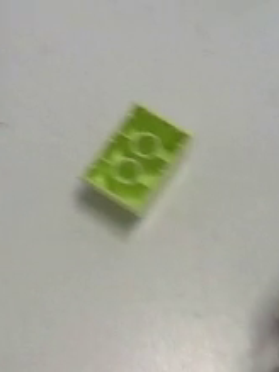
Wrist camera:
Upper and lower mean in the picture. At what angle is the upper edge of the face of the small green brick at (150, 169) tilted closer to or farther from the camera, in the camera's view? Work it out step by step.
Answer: Normal (right, down, forward): [0.04, -0.45, -0.89]
Result: 28 deg farther
